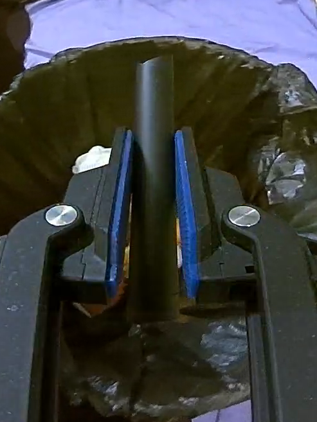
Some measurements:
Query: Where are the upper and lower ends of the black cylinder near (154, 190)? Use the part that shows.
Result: (156, 57) and (152, 322)
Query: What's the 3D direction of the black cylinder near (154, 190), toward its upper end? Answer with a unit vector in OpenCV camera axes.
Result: (0.01, -0.98, 0.18)
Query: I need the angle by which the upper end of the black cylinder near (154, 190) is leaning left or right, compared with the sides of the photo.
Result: 1° right
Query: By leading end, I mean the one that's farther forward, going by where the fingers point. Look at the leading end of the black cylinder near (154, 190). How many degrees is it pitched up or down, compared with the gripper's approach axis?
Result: 41° up
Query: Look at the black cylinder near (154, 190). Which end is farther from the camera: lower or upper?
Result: Upper
